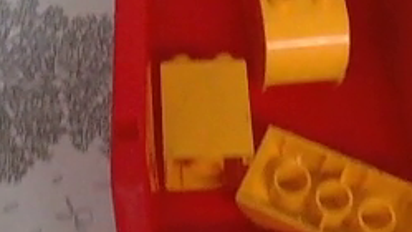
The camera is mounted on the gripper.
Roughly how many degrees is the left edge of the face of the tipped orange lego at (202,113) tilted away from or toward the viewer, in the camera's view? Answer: Toward the viewer by 1°
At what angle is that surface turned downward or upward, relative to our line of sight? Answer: Upward by 28°
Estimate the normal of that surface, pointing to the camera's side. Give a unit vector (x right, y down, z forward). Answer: x=0.03, y=-0.46, z=-0.89
